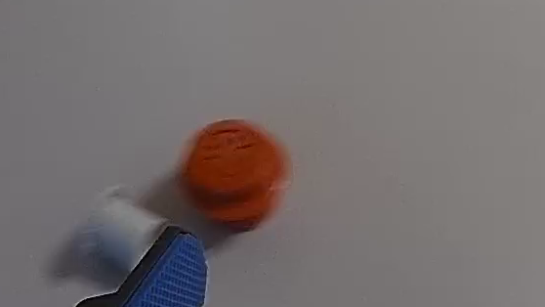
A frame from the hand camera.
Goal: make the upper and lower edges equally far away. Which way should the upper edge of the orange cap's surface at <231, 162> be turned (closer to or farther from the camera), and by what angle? turn it closer to the camera by 33 degrees
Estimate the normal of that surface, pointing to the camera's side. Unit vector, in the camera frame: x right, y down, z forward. [-0.06, -0.56, -0.83]
